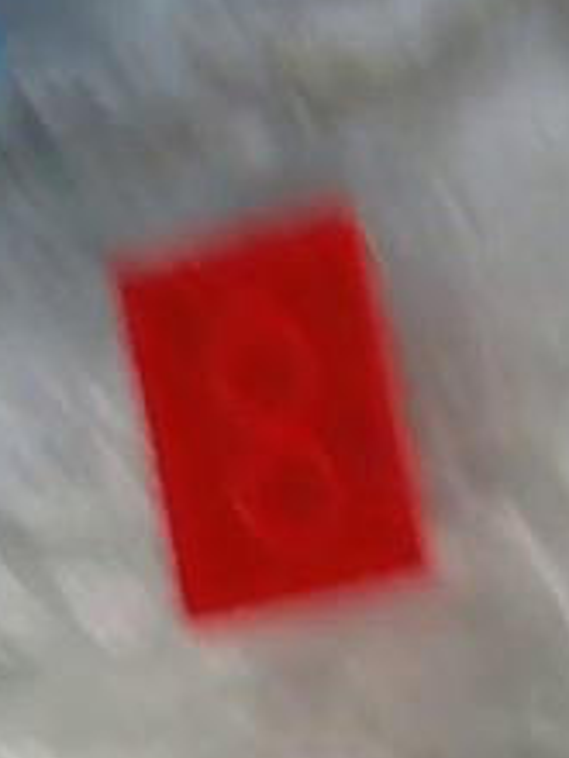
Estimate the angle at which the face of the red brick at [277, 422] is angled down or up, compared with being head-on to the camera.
11 degrees up
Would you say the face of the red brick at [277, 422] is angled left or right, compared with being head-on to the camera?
left
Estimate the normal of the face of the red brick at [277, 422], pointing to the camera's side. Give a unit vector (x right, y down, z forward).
[-0.36, -0.21, -0.91]
